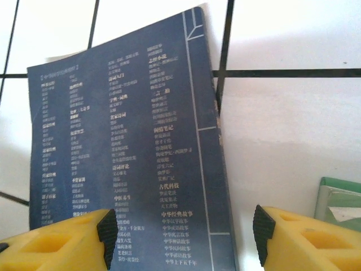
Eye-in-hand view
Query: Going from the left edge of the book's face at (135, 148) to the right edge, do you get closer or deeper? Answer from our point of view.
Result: closer
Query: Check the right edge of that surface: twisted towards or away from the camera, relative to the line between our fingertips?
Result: towards the camera
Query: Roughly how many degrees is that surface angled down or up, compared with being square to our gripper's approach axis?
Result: 34 degrees up
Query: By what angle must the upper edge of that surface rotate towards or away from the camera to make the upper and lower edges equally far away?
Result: turn it 5 degrees towards the camera
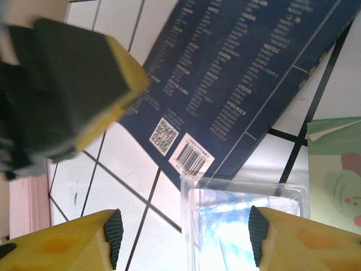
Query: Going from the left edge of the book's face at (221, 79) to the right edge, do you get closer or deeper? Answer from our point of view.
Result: closer
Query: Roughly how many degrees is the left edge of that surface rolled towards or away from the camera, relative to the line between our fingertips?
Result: 37 degrees away from the camera
